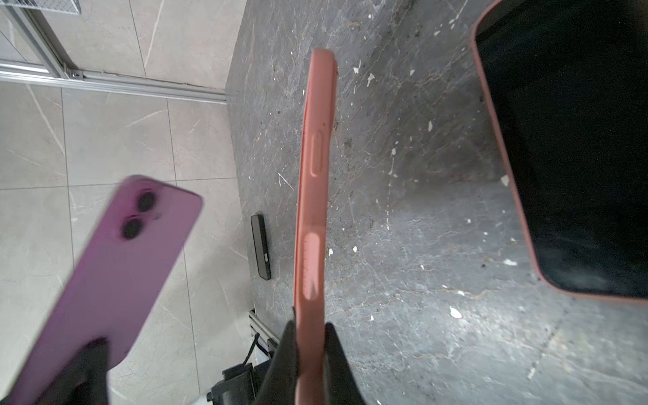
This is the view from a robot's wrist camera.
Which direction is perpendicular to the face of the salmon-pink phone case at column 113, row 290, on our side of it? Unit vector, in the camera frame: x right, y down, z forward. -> [0.86, 0.39, -0.32]
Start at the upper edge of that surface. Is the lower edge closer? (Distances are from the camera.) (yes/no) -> No
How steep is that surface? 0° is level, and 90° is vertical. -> 60°
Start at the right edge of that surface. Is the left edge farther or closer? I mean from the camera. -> Closer
